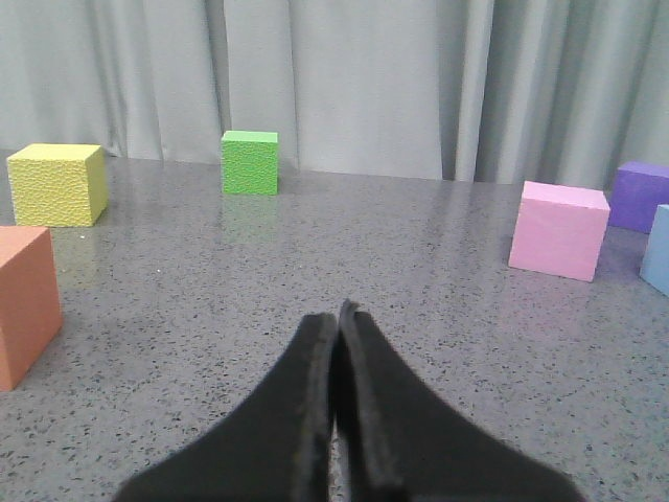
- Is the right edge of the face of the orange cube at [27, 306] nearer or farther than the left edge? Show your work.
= Normal (right, down, forward): [0.99, 0.03, 0.10]
Result: Farther
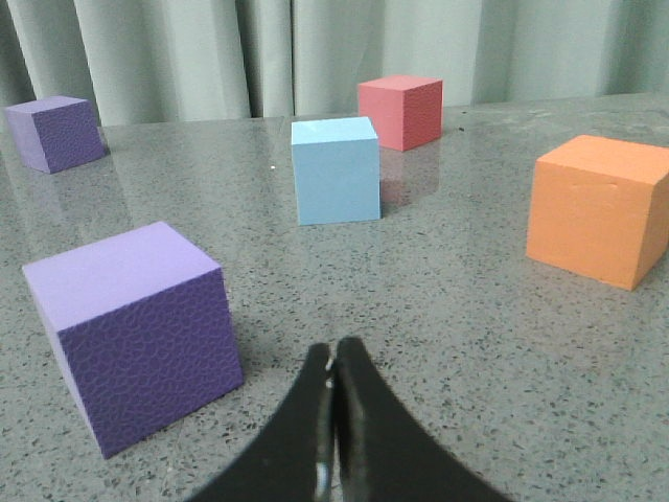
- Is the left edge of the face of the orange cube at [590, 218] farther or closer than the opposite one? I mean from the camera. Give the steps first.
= Normal (right, down, forward): [-0.72, 0.38, -0.58]
Result: Farther
